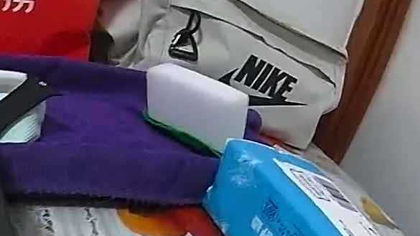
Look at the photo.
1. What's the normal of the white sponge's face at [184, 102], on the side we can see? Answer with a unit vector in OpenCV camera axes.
(-0.55, 0.26, -0.80)
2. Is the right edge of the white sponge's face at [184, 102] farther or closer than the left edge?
closer
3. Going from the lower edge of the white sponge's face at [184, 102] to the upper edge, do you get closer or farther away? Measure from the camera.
closer
